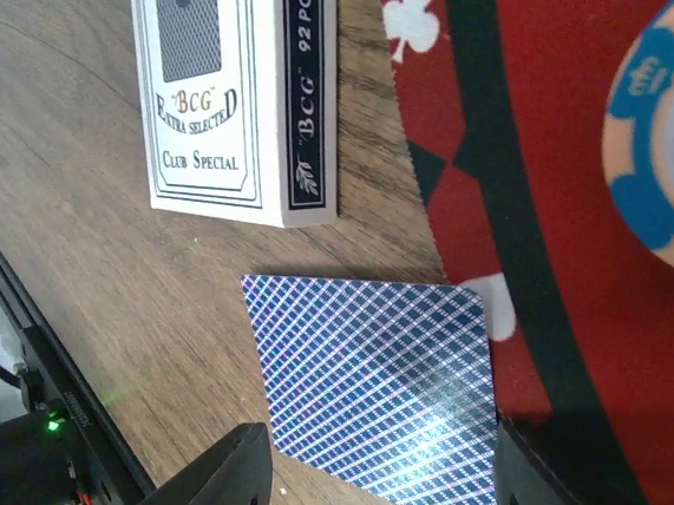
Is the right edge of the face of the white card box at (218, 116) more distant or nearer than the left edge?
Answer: Nearer
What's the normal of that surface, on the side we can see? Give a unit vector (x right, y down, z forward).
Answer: (-0.69, 0.15, -0.71)
